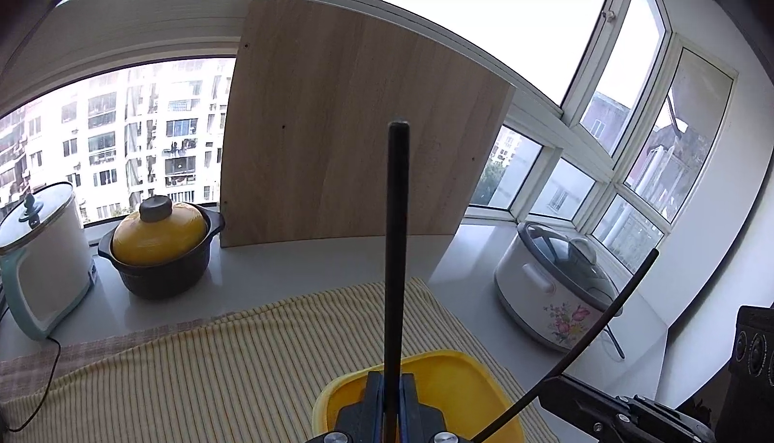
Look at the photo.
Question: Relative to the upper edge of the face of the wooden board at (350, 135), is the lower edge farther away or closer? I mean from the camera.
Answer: farther away

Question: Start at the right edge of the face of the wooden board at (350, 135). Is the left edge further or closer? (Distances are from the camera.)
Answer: closer

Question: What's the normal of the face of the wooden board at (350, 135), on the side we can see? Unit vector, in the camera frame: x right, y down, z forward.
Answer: [0.50, 0.48, -0.72]

